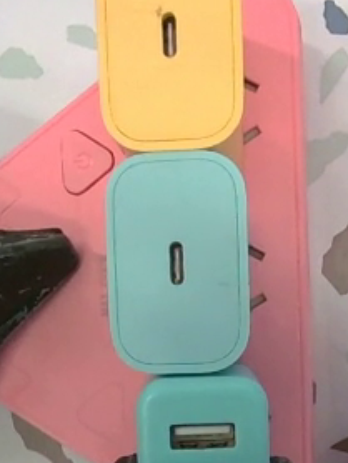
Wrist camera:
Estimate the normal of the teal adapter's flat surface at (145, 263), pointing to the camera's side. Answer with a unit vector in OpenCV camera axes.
x=-0.14, y=-0.11, z=-0.98
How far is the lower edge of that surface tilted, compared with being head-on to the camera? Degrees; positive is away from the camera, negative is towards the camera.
-3
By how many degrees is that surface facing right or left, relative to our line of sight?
left by 10 degrees
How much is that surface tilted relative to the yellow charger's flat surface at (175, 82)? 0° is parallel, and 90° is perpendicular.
3 degrees
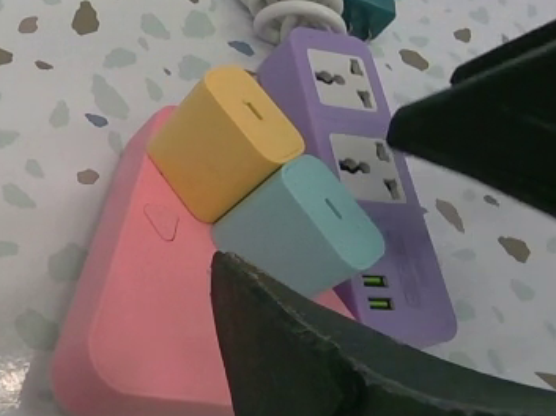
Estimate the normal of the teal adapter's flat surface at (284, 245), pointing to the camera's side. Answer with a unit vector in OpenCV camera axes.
x=-0.43, y=0.33, z=-0.84
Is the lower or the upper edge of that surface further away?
the lower edge
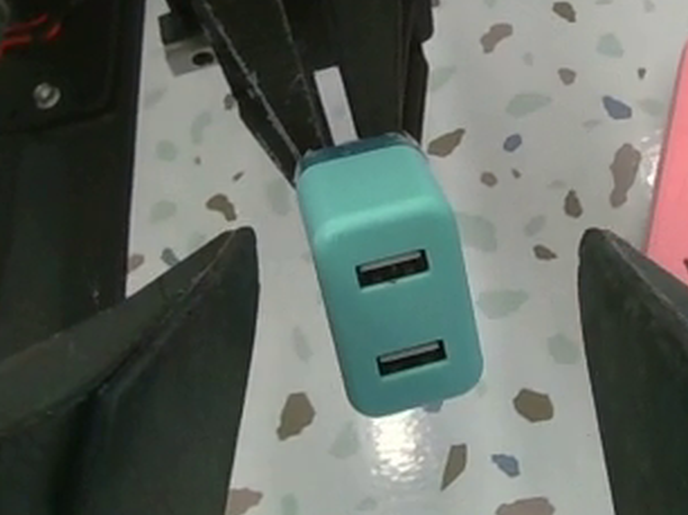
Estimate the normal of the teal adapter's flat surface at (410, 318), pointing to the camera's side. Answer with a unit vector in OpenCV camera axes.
x=0.07, y=0.37, z=-0.92
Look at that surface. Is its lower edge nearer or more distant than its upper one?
more distant
